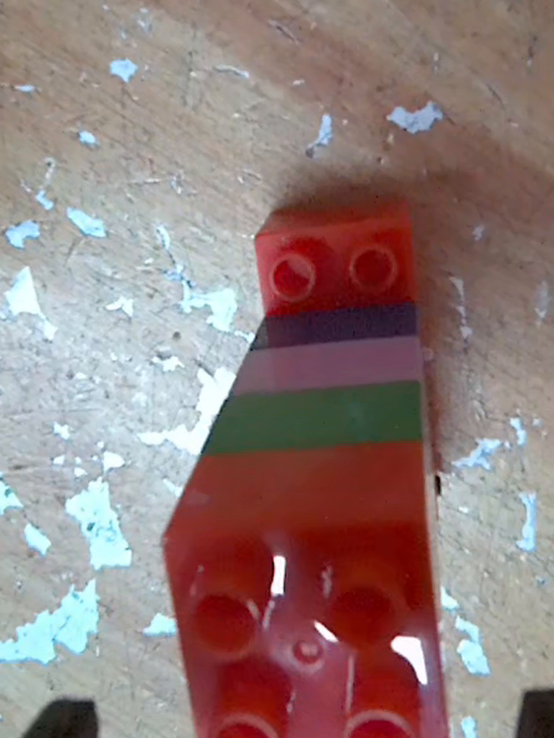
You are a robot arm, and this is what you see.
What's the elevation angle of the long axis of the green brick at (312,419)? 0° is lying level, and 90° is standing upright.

6°

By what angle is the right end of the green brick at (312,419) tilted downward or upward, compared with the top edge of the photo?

Upward by 6°

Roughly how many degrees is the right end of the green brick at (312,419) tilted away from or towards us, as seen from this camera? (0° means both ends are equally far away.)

Towards us by 3°

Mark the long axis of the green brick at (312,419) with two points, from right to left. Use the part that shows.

(423,408) and (202,431)

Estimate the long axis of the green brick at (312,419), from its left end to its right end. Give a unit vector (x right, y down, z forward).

x=0.99, y=-0.09, z=-0.10

